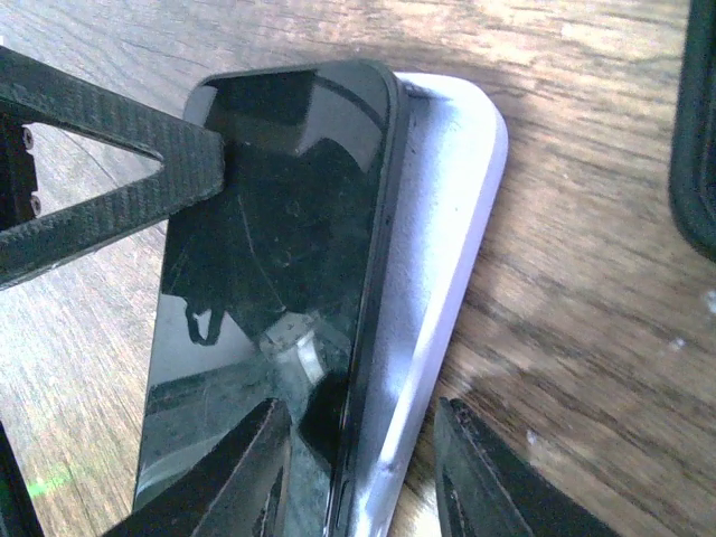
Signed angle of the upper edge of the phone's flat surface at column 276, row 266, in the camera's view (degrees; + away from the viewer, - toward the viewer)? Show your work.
Normal (right, down, forward): x=-0.55, y=-0.05, z=-0.83
Result: 4
